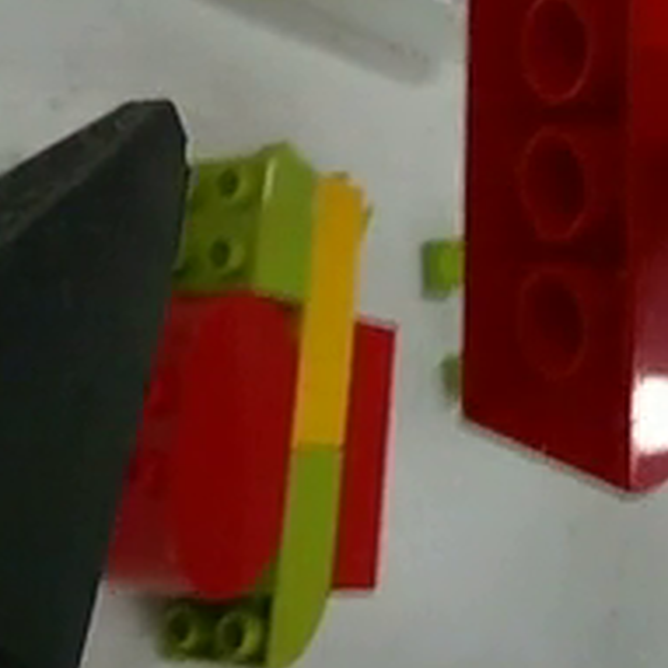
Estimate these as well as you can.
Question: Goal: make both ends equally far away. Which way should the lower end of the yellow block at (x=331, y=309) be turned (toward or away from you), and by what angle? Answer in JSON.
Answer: {"turn": "away", "degrees": 8}

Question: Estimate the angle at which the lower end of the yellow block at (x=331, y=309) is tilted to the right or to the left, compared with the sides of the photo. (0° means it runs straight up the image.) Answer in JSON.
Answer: {"direction": "left", "degrees": 6}

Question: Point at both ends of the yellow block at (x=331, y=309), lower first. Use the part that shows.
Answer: (x=317, y=447) and (x=344, y=176)

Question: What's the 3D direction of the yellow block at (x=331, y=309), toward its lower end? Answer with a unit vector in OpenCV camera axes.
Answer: [-0.08, 0.99, -0.12]

